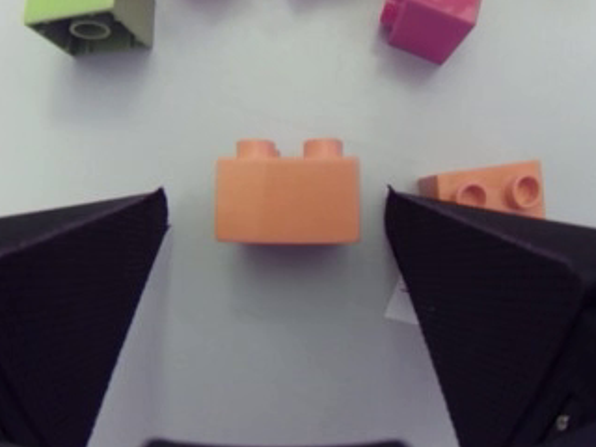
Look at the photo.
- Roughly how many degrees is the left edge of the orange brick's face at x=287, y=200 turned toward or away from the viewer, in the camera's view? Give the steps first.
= Normal (right, down, forward): (-0.04, 0.04, -1.00)
Result: 3° away from the viewer.
